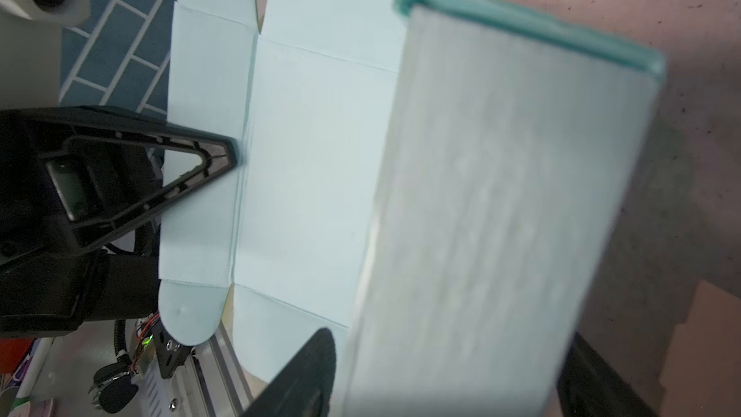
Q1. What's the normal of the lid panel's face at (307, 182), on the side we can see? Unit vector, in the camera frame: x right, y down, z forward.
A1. x=-0.39, y=0.27, z=-0.88

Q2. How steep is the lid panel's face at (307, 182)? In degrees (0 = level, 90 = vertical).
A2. 34 deg

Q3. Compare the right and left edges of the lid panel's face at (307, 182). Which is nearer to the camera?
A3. right

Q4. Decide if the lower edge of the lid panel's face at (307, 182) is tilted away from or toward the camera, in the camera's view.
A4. away

